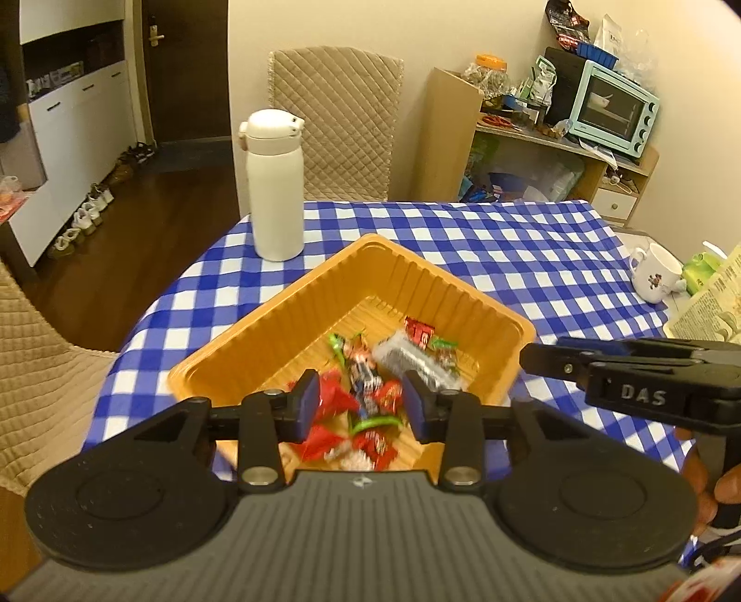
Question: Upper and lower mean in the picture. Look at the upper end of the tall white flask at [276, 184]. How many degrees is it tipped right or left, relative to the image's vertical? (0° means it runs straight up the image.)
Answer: 3° left

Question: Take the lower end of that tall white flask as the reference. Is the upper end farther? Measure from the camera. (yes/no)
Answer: No

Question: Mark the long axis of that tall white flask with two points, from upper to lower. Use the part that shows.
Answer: [273, 108] and [281, 261]

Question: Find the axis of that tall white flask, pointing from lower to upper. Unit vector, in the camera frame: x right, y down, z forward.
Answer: x=0.10, y=-0.68, z=-0.73

